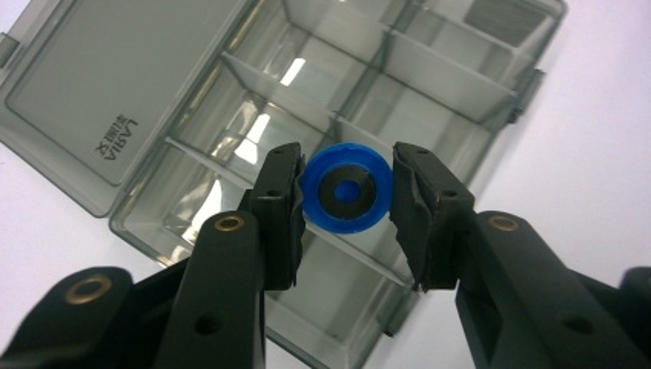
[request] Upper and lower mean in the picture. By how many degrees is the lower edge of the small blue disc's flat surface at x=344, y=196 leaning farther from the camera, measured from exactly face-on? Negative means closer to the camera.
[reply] 12
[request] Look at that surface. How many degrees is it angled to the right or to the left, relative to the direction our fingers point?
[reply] 3 deg to the right
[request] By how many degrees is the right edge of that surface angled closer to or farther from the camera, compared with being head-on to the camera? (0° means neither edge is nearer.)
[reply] 6 deg farther from the camera
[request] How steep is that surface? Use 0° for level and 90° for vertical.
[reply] 18 deg
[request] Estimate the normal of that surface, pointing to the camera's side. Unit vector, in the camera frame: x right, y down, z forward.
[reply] [0.05, 0.18, -0.98]
